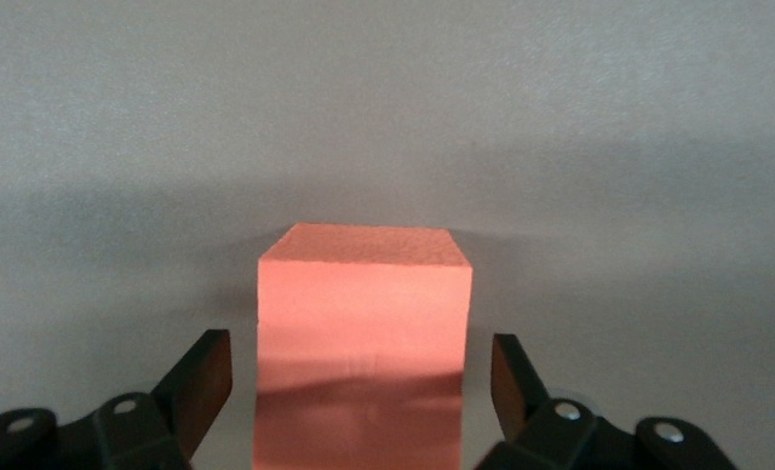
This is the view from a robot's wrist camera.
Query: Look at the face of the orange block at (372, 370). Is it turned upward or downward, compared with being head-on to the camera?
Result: Down
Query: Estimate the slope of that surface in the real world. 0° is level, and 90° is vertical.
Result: 2 degrees
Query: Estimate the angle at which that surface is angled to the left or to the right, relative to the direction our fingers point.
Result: 2 degrees right
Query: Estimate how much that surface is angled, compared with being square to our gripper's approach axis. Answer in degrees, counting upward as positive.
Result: 2
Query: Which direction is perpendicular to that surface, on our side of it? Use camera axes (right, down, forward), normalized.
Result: [0.02, 0.16, -0.99]
